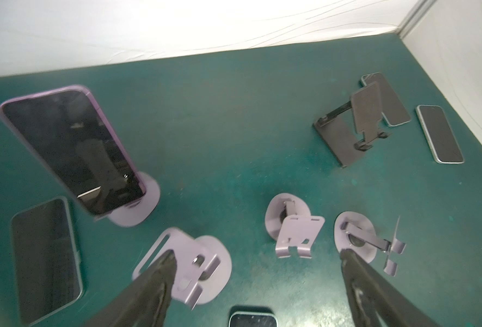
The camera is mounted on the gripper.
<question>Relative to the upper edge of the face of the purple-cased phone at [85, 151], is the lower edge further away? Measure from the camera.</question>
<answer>Yes.</answer>
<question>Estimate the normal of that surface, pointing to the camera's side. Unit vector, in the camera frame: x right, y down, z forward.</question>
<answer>[0.40, 0.44, -0.80]</answer>
